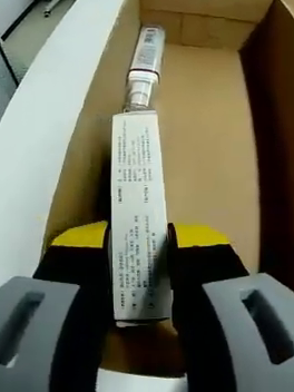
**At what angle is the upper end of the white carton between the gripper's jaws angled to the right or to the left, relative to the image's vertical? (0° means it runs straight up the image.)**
2° left

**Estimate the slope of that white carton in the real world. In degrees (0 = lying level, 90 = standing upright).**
5°

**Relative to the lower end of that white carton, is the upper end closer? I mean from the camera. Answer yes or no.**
No

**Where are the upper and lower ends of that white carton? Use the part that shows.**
(x=133, y=112) and (x=140, y=321)

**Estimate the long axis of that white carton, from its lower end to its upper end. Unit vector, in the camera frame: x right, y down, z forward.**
x=-0.05, y=-0.93, z=0.36

